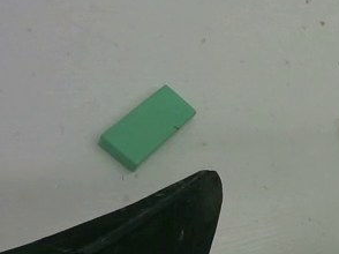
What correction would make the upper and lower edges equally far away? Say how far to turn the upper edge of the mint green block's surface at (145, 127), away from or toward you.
turn it 22° toward me
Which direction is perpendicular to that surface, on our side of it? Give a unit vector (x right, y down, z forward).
x=0.24, y=-0.37, z=-0.90
